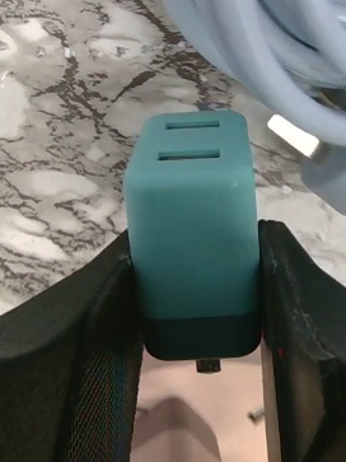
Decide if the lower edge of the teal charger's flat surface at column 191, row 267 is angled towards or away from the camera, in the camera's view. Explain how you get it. Normal (right, down, forward): x=-0.08, y=0.47, z=-0.88
Result: away
